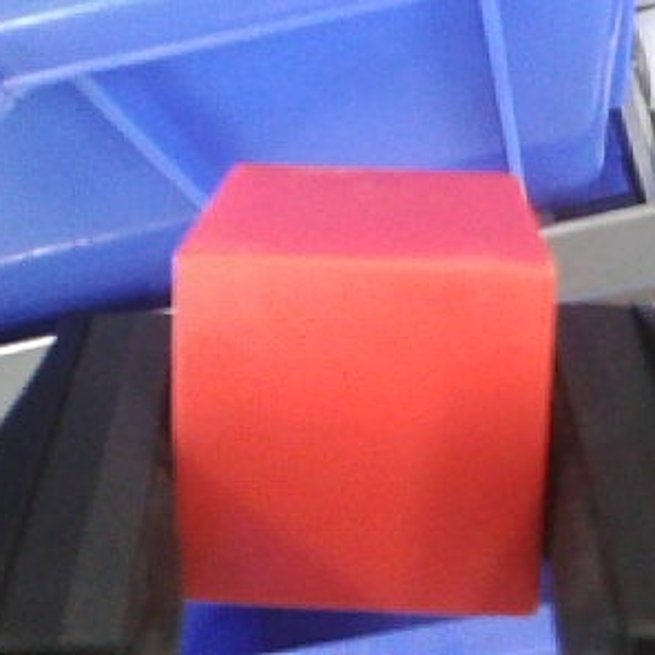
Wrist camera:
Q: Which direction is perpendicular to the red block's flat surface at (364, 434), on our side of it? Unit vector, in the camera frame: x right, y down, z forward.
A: x=-0.02, y=0.36, z=-0.93
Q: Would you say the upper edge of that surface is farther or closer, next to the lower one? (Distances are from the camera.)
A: Closer.
